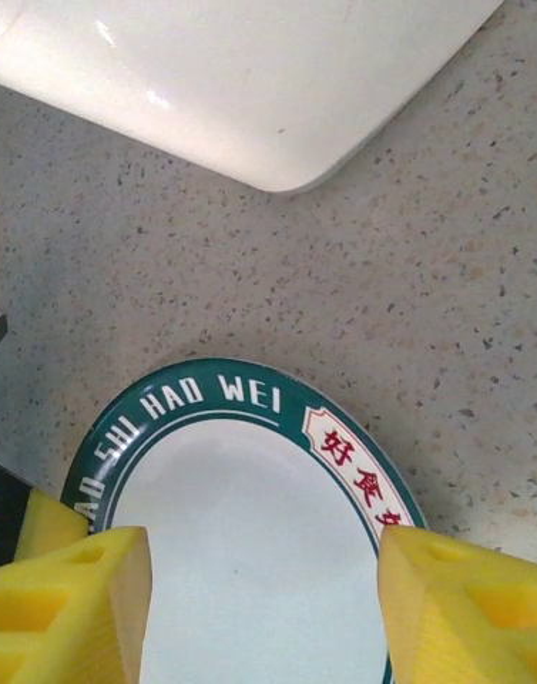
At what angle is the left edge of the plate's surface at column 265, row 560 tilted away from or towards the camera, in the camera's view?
away by 34°

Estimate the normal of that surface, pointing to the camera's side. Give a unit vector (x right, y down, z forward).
(-0.54, -0.07, -0.84)

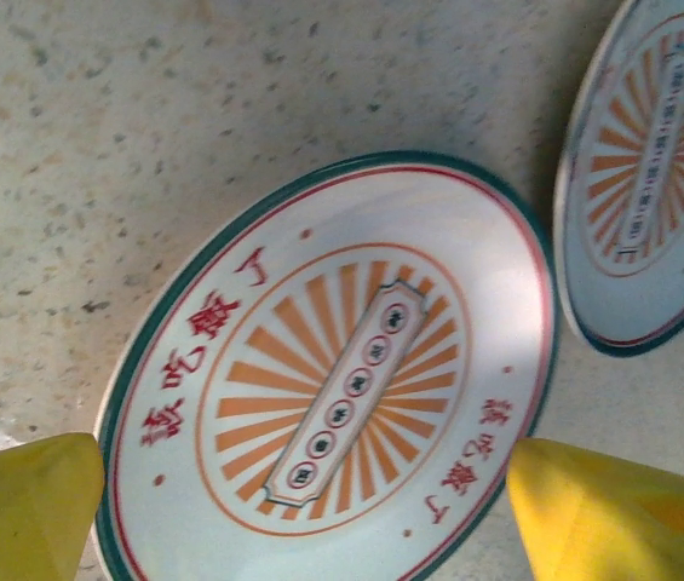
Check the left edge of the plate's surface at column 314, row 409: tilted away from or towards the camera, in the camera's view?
towards

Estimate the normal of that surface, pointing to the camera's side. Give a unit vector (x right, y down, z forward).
(0.53, 0.31, -0.79)

